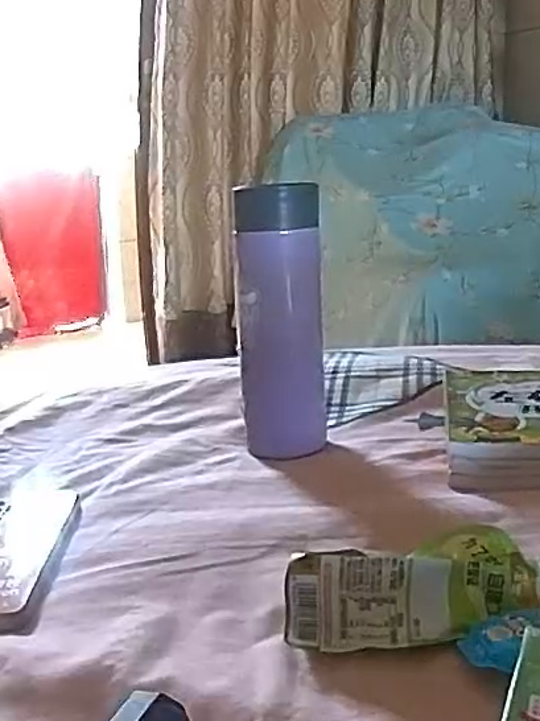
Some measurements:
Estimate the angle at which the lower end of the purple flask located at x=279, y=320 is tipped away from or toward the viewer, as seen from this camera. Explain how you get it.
Ends: lower x=290, y=461; upper x=274, y=181
Axis, upper to lower (right, down, forward): x=0.08, y=0.98, z=0.16
Result: Away from the viewer by 7°
